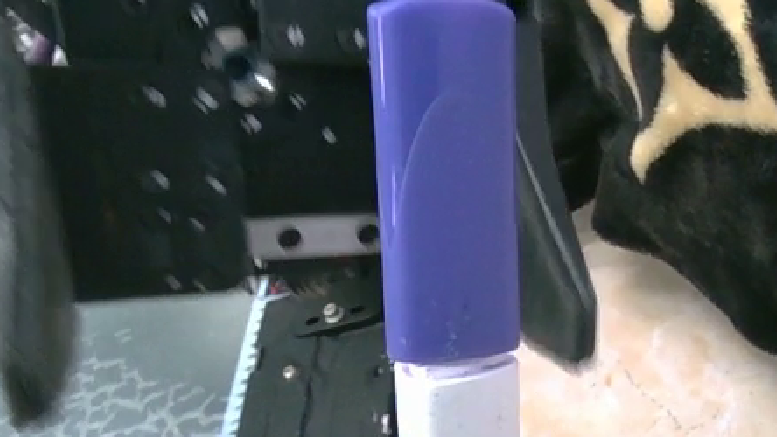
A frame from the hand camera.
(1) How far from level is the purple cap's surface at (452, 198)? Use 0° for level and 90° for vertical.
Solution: 67°.
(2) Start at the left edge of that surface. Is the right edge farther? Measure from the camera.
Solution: Yes.
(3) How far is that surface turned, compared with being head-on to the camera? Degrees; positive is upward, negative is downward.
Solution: -5
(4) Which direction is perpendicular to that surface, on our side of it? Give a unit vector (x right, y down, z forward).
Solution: [0.18, 0.11, -0.98]
